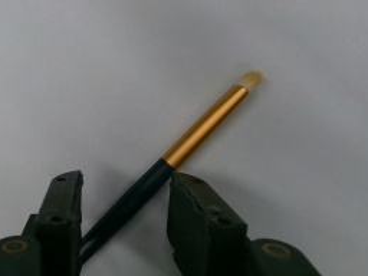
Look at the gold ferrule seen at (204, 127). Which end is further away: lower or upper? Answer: upper
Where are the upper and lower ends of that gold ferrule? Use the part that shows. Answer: (244, 87) and (168, 163)
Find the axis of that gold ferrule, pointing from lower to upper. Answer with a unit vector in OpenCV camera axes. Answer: [0.69, -0.72, 0.09]
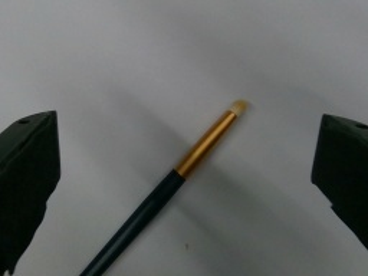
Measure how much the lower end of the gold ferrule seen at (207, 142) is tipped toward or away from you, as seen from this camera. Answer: toward by 2 deg
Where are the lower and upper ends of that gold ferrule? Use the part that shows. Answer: (180, 174) and (235, 110)
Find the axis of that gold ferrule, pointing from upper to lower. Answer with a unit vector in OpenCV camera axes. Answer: [-0.65, 0.76, 0.00]
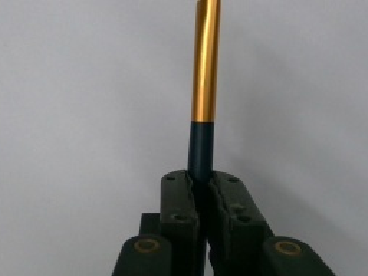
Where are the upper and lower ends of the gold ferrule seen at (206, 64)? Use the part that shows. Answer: (210, 0) and (202, 121)
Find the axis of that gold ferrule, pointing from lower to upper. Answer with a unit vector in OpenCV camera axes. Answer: [0.05, -0.99, -0.13]
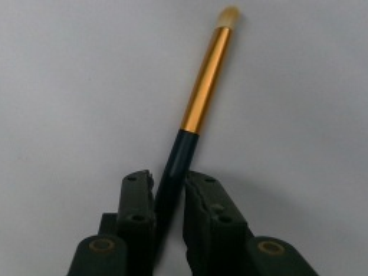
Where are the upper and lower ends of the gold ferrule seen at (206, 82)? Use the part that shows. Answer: (224, 27) and (189, 132)
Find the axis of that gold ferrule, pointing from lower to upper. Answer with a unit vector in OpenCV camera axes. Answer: [0.31, -0.95, 0.04]
